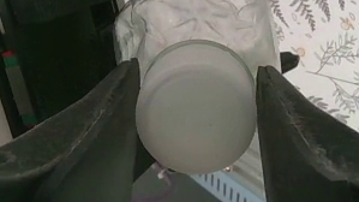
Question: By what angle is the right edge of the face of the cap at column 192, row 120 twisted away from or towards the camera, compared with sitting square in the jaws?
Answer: 0°

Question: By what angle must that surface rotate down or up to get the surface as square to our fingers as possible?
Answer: turn it 44° down

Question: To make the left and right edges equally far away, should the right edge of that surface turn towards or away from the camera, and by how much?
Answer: turn it 2° away from the camera

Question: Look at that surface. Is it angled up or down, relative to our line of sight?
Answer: down

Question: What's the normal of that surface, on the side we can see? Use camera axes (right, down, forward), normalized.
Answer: (-0.06, 0.28, -0.96)

